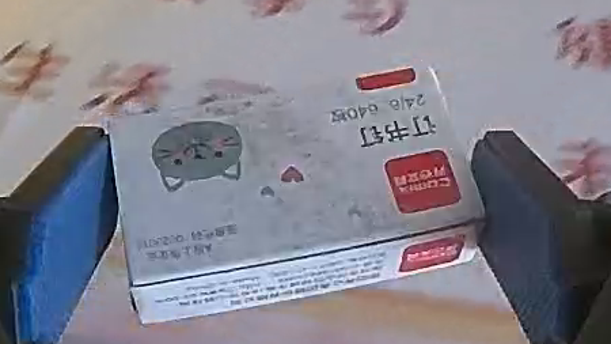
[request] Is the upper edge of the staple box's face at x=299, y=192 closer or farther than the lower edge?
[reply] Farther.
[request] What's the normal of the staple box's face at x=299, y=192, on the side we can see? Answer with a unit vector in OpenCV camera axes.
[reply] [0.01, -0.56, -0.83]
